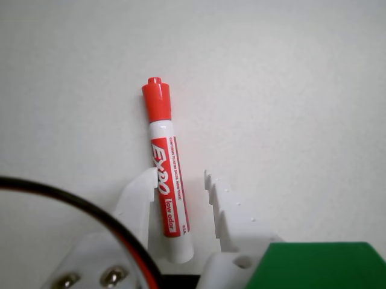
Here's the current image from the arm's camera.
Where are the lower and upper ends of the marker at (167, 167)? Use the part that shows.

(181, 263) and (154, 77)

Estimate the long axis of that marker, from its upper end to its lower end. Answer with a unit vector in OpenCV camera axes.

x=0.14, y=0.99, z=0.01

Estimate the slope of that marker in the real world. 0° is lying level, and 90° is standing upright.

1°

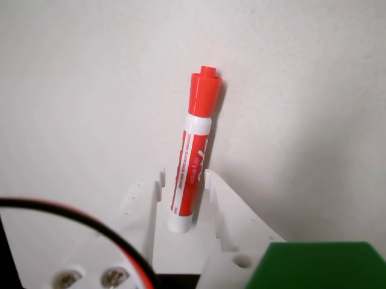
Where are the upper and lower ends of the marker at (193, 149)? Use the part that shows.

(209, 67) and (177, 232)

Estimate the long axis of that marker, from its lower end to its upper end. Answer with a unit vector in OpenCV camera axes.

x=0.18, y=-0.91, z=-0.37

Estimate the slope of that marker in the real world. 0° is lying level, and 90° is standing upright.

0°

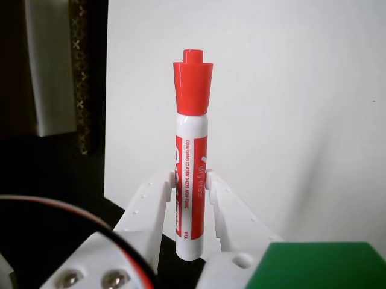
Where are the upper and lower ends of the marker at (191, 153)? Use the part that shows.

(193, 49) and (190, 260)

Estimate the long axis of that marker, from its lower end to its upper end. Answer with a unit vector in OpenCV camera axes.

x=0.02, y=-0.95, z=-0.32

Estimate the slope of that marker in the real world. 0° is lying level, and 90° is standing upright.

3°

